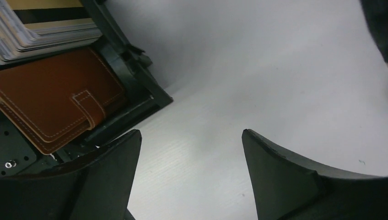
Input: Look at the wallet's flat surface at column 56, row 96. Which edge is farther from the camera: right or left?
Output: the right edge
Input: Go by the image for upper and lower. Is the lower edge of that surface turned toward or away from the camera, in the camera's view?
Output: toward the camera
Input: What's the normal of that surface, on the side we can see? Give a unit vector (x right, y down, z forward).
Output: (0.68, -0.40, -0.61)
